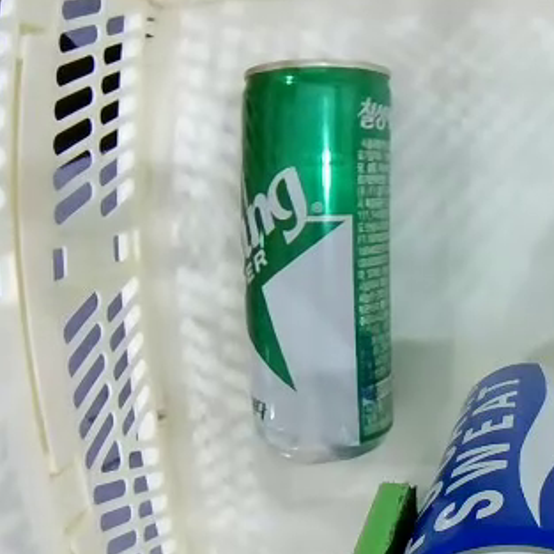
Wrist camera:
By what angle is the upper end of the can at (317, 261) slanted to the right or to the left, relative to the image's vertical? 1 degree left
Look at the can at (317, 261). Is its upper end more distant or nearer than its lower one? nearer
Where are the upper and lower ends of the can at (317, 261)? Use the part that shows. (322, 62) and (326, 459)
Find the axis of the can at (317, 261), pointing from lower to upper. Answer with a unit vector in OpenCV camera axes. x=-0.04, y=-0.98, z=-0.20
